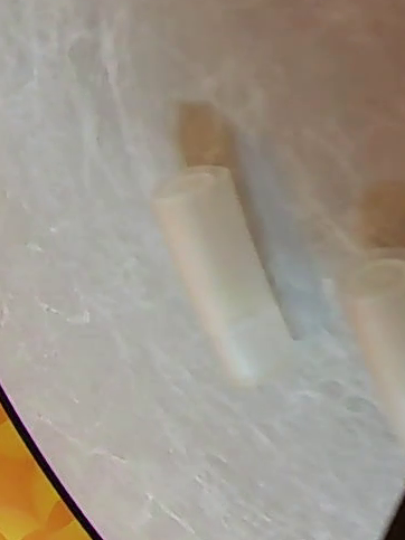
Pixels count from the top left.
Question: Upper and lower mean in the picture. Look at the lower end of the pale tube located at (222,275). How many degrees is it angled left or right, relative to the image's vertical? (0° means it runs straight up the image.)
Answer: right by 21 degrees

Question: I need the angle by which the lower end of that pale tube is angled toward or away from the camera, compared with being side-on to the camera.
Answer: away by 20 degrees

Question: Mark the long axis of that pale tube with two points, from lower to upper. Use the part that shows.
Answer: (267,378) and (185,168)

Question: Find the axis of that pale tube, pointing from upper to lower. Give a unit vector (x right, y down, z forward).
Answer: x=0.33, y=0.89, z=0.31

